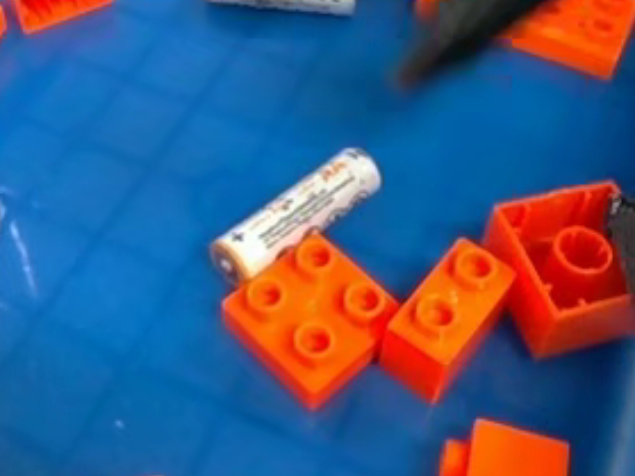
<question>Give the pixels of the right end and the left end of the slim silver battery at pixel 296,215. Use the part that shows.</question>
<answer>373,160 and 219,271</answer>
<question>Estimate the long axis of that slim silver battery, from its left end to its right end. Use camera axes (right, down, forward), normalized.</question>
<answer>[0.69, -0.52, 0.50]</answer>
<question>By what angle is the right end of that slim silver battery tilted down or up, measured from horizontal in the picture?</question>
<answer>36 degrees up</answer>
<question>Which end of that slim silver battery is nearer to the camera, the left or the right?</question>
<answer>left</answer>
